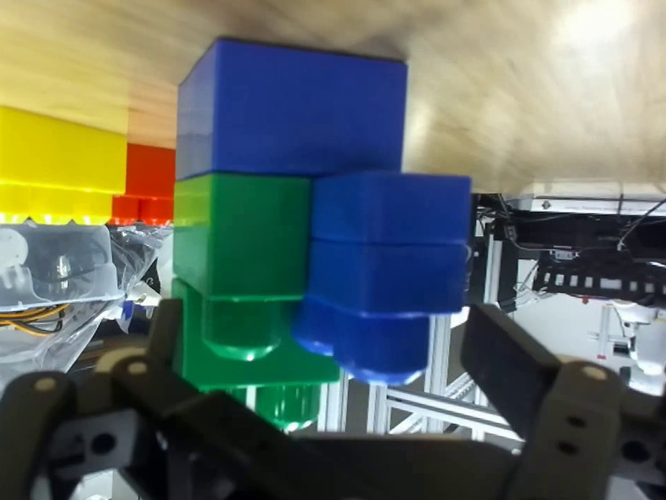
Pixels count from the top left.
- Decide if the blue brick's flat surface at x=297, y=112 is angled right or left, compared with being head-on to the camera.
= right
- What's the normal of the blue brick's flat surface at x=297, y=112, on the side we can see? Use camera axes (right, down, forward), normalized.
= x=0.44, y=0.05, z=-0.89
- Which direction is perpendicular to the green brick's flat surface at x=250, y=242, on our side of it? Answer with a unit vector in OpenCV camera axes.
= x=0.44, y=0.04, z=-0.90
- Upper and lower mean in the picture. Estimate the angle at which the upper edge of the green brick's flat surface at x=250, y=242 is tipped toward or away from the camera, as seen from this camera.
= 1° toward the camera
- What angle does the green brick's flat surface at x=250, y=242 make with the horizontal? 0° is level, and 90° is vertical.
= 89°
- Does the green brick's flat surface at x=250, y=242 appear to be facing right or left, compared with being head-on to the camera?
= right
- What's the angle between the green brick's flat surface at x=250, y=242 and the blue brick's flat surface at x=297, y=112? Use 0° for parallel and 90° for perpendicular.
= 1°
